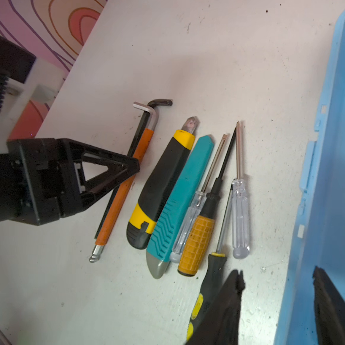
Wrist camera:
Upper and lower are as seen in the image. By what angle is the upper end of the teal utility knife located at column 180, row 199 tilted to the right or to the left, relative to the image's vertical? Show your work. Ends: upper column 208, row 135; lower column 146, row 276
Result: Right by 24 deg
